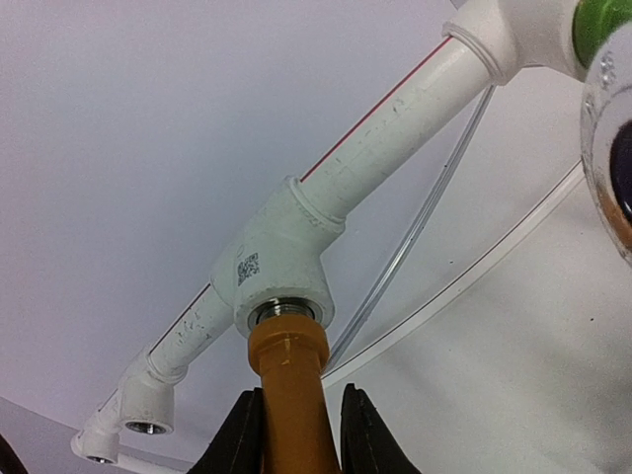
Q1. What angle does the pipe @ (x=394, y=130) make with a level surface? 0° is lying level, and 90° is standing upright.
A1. 0 degrees

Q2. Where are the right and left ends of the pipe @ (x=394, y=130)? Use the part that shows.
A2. (x=474, y=54) and (x=314, y=206)

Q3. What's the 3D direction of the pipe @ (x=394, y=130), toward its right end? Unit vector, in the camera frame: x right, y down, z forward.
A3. (0.68, -0.62, -0.39)

